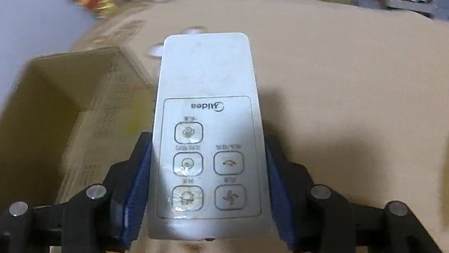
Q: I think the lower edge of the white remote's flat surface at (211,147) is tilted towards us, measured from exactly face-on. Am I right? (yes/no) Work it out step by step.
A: Normal (right, down, forward): (0.01, -0.40, -0.92)
Result: yes
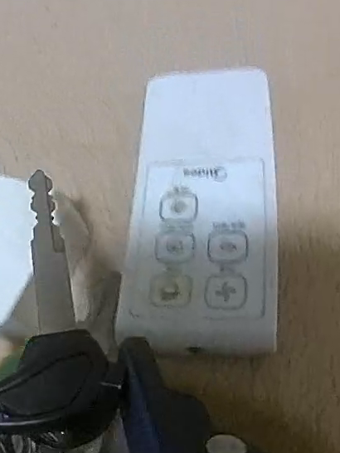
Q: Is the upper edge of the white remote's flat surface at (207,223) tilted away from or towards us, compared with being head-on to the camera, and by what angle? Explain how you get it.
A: Normal (right, down, forward): (-0.14, -0.49, -0.86)
Result: 29 degrees away
